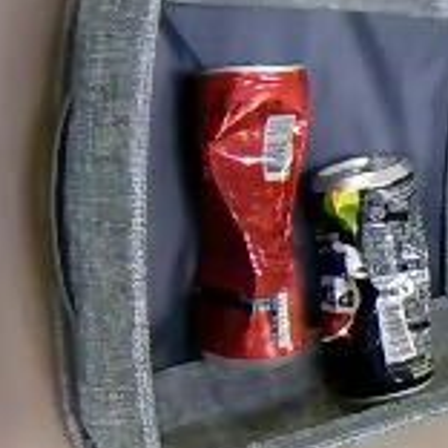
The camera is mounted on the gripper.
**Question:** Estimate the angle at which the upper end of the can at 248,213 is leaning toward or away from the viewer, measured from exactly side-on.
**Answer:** 8° toward the viewer

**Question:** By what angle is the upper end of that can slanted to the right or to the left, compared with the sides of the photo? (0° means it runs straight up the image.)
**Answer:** 3° to the right

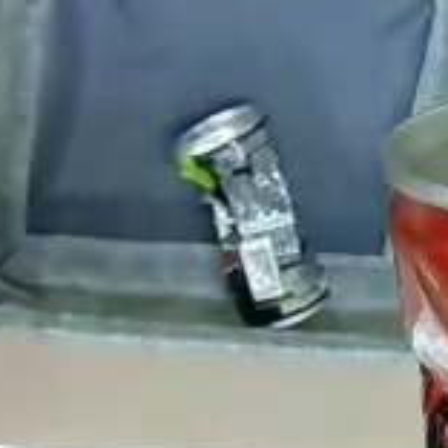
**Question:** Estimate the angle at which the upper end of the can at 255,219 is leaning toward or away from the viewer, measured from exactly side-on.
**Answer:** 15° toward the viewer

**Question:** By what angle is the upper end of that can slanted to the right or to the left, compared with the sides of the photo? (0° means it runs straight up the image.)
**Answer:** 19° to the left

